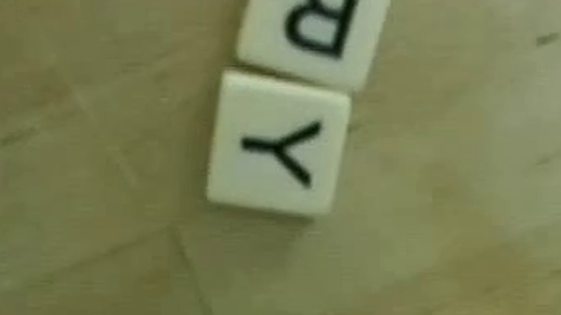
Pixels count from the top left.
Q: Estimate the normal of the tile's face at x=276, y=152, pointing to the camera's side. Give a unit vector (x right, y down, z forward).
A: (0.11, 0.32, -0.94)
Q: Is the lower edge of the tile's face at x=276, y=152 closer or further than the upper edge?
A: further
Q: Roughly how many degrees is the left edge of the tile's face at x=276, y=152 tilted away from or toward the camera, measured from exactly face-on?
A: toward by 6°
